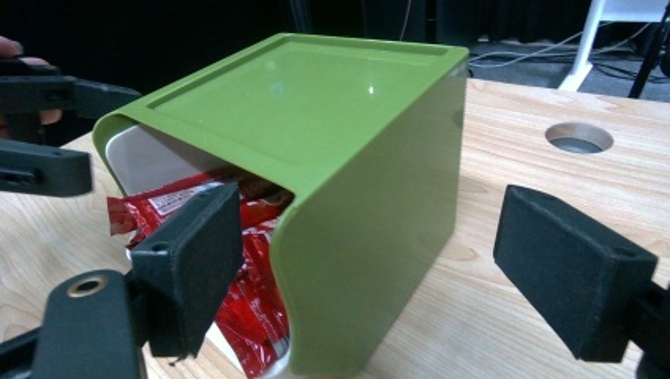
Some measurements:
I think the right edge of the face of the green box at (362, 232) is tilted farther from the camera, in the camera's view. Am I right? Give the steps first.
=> Normal (right, down, forward): (0.77, 0.30, -0.56)
Result: Yes.
